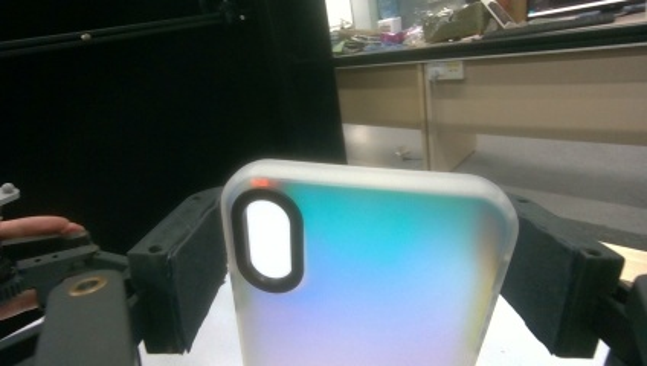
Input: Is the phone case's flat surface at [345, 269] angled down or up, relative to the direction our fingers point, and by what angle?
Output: 4° down.
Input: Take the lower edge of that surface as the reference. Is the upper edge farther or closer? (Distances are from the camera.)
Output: Closer.
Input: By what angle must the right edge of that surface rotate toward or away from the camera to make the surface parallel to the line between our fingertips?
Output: Turn it 6° away from the camera.
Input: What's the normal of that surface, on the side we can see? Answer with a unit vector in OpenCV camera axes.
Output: [-0.09, 0.35, -0.93]
